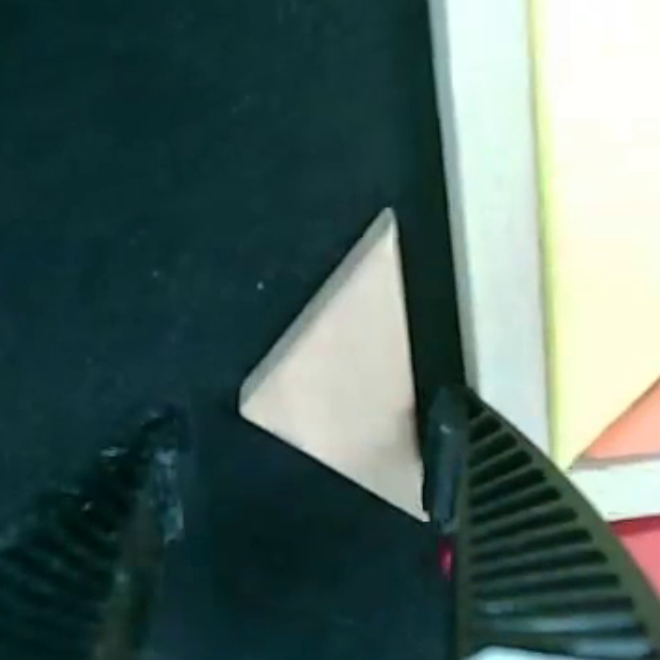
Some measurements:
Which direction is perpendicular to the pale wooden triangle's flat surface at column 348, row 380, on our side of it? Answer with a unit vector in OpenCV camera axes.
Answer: [0.11, 0.47, -0.88]
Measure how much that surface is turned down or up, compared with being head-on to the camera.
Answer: Down by 31 deg
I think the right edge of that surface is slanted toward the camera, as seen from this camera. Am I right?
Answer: No
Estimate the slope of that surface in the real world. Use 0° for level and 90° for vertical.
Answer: 1 deg
